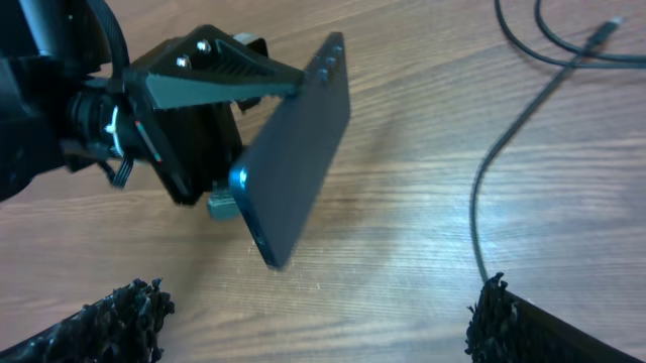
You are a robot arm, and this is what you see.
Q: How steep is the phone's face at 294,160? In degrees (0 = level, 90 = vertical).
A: 85 deg
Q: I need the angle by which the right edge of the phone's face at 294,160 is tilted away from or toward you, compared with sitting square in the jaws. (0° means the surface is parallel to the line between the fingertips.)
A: away by 70 deg
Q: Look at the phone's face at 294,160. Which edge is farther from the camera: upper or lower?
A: lower
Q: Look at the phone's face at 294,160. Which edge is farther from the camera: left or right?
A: right
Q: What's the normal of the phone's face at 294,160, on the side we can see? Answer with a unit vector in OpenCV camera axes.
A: x=0.94, y=0.11, z=-0.33
